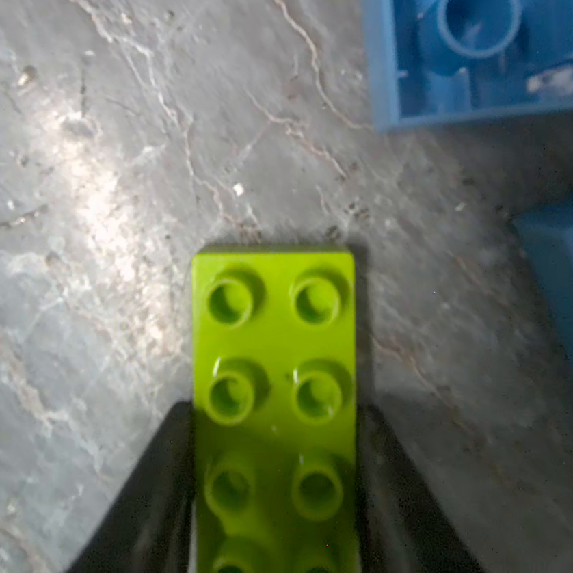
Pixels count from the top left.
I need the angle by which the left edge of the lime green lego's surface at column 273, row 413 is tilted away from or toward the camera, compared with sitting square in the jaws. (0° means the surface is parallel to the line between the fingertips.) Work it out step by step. Normal (right, down, forward): (0.00, 0.16, -0.99)
Line between the fingertips: (1.00, -0.01, 0.03)
Result: 2° away.
